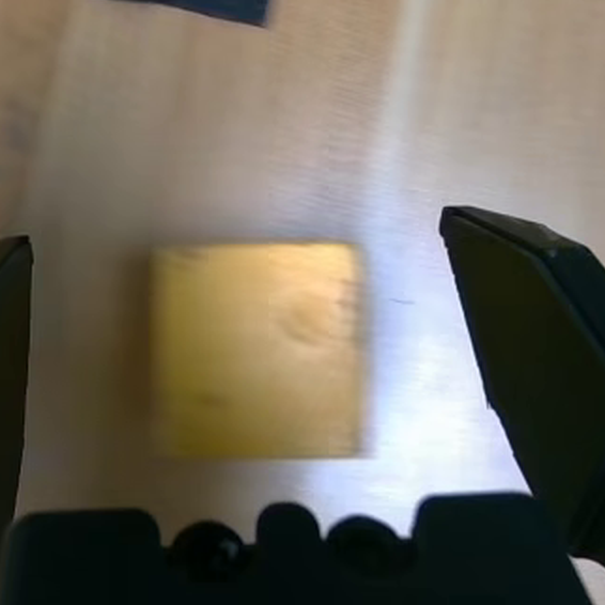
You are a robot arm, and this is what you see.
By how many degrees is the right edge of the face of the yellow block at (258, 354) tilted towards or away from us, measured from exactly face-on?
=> 2 degrees away from us
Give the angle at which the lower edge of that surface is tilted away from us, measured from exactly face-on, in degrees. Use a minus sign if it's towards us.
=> 6
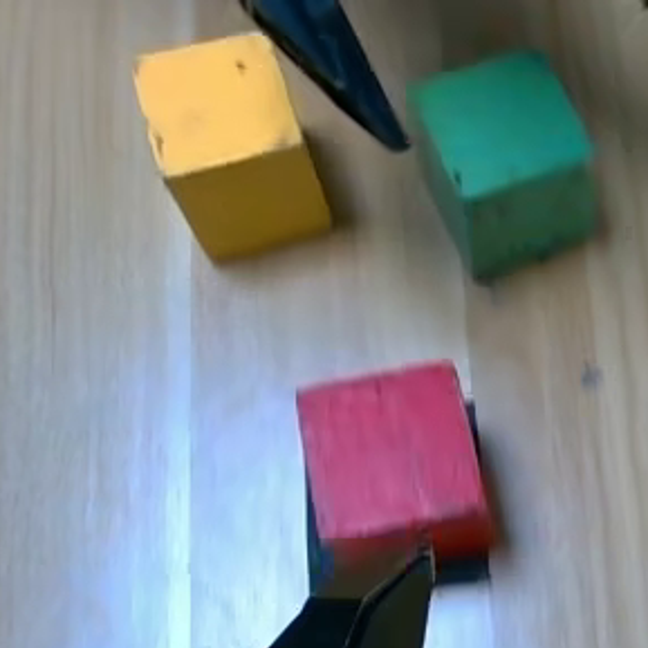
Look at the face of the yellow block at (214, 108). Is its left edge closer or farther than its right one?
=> Farther
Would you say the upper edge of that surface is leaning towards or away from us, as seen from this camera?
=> Away from us
